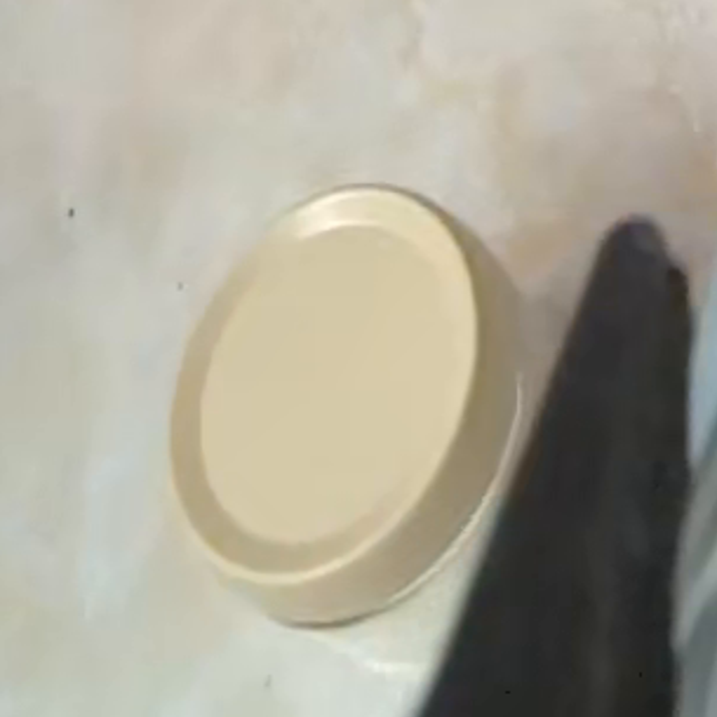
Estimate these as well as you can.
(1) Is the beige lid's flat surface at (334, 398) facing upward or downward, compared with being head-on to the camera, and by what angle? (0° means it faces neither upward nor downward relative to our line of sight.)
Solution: Upward by 17°
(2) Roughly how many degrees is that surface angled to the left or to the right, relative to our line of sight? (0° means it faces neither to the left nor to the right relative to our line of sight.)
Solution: To the left by 27°
